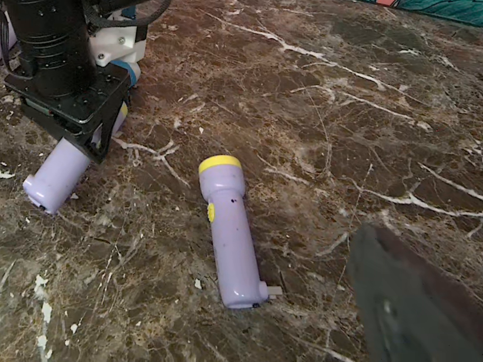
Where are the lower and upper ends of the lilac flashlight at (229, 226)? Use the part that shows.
(243, 308) and (217, 155)
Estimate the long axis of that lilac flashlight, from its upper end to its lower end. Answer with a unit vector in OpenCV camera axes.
[0.17, 0.91, -0.38]
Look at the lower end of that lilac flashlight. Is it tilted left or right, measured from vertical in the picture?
right
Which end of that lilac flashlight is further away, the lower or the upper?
the upper end
